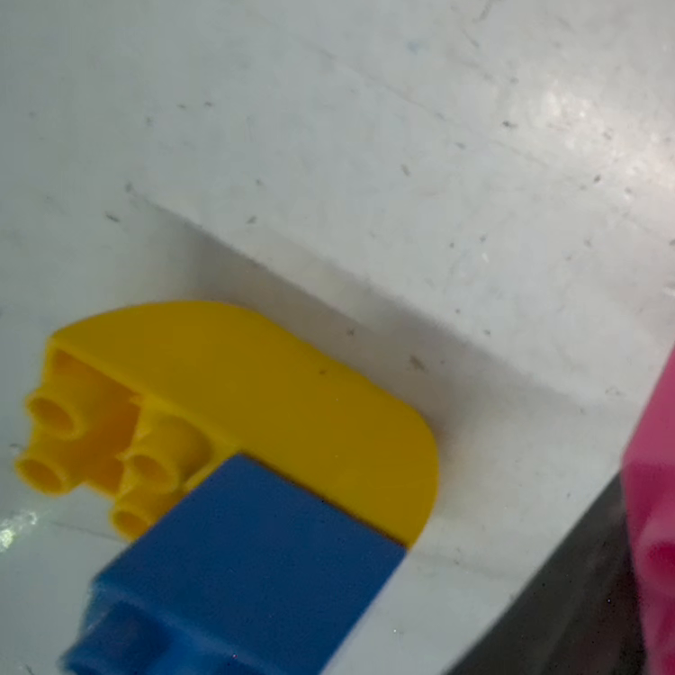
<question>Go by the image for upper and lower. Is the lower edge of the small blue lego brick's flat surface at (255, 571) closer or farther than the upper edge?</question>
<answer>closer</answer>
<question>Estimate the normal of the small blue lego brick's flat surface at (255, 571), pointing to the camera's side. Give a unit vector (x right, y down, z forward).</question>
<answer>x=0.09, y=-0.56, z=-0.82</answer>
